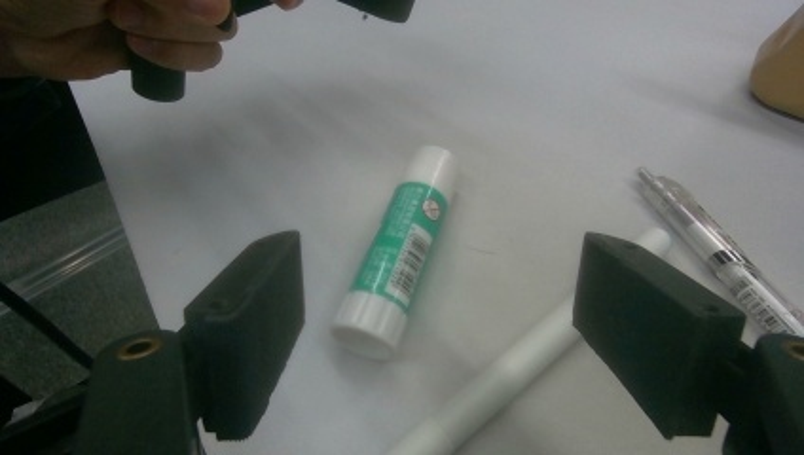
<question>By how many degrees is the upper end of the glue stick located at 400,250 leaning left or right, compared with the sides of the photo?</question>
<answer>Right by 23°.</answer>
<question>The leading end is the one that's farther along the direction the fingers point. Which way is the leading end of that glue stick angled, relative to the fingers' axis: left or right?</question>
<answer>Right.</answer>
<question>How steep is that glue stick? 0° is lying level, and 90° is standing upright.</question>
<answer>2°.</answer>
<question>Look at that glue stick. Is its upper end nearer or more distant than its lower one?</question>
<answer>More distant.</answer>
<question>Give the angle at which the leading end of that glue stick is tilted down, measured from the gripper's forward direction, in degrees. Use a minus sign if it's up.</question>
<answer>-36</answer>
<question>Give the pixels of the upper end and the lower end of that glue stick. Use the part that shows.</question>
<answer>444,148 and 356,353</answer>
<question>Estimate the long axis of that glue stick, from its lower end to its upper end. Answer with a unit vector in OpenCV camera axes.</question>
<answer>x=0.34, y=-0.76, z=0.55</answer>
